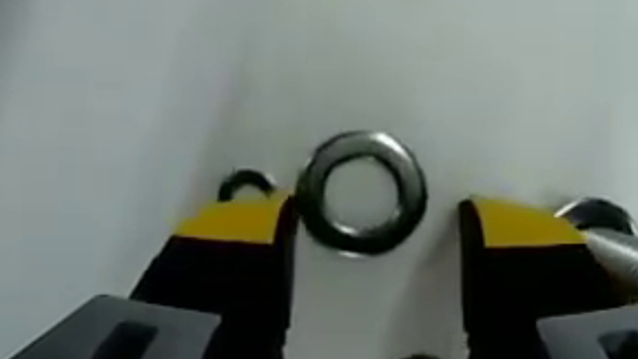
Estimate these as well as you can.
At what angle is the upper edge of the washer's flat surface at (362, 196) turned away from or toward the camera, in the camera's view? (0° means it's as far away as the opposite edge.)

toward the camera by 7°

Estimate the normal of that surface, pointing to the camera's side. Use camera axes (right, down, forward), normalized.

(-0.12, 0.08, -0.99)

